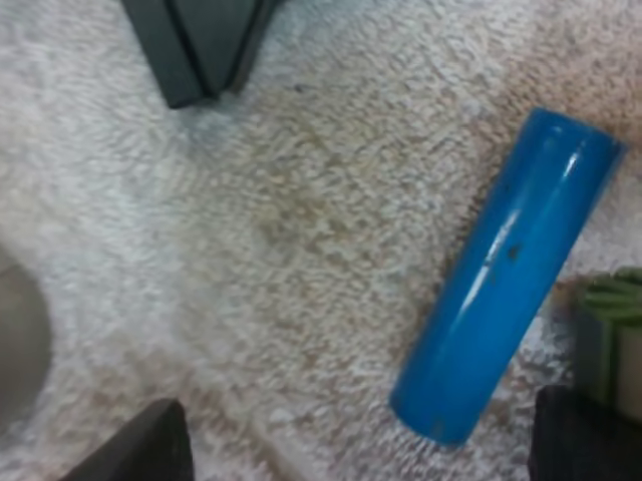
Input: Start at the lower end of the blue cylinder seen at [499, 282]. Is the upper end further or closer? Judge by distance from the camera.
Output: Closer
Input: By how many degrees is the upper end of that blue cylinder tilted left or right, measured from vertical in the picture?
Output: 27 degrees right
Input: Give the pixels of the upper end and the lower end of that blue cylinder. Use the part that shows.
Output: [582, 122] and [420, 434]
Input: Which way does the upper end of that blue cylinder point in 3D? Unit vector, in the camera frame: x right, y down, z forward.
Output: x=0.38, y=-0.89, z=-0.23
